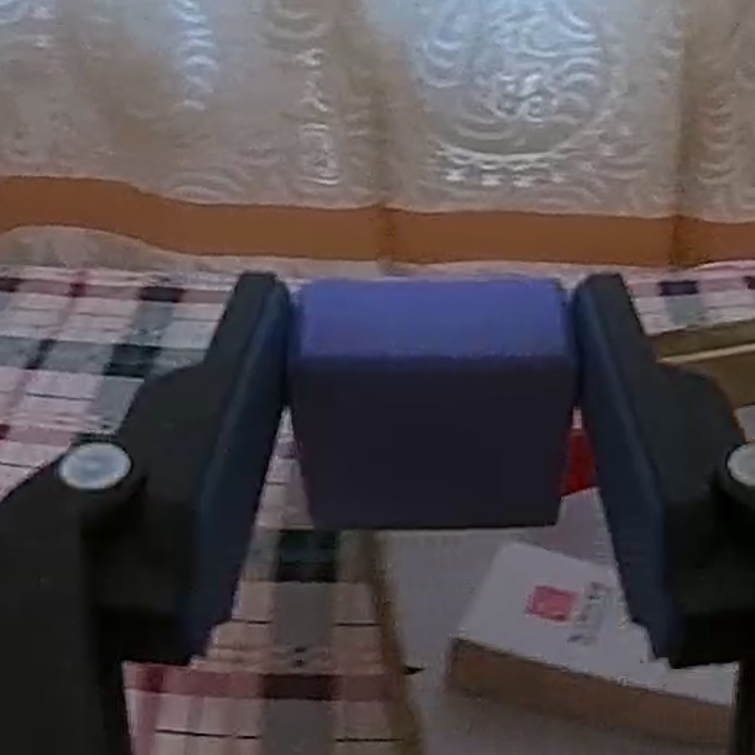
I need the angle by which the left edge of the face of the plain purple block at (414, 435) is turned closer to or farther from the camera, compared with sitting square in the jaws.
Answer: 3 degrees farther from the camera.
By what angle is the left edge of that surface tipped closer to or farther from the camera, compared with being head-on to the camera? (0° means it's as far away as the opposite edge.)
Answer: 4 degrees farther from the camera.
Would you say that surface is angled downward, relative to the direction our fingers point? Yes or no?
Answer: Yes.
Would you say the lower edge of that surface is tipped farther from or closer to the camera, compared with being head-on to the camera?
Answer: Farther from the camera.
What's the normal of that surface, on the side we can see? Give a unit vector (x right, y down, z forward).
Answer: [-0.08, 0.69, -0.72]
